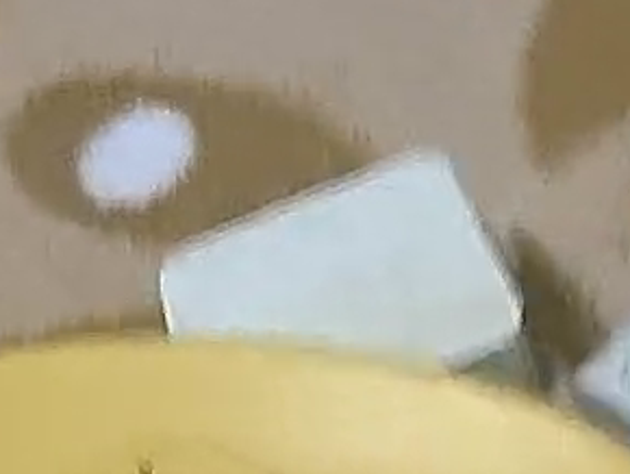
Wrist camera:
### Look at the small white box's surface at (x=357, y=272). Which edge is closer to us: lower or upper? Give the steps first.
Normal (right, down, forward): [-0.27, -0.70, -0.66]
Result: The lower edge.

